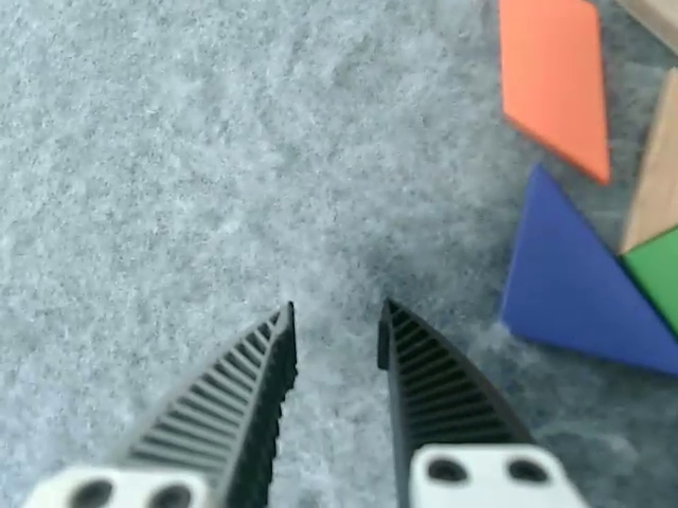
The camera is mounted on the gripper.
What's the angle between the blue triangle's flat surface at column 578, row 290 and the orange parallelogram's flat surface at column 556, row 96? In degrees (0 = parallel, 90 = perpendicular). 2°
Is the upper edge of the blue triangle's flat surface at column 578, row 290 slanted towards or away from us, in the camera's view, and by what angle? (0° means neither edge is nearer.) Away by 4°
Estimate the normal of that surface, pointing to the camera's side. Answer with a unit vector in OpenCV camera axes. [-0.36, -0.14, -0.92]
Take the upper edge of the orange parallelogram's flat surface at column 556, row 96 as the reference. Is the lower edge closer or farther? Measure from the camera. Closer
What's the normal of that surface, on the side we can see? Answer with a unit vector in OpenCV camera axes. [-0.34, -0.13, -0.93]
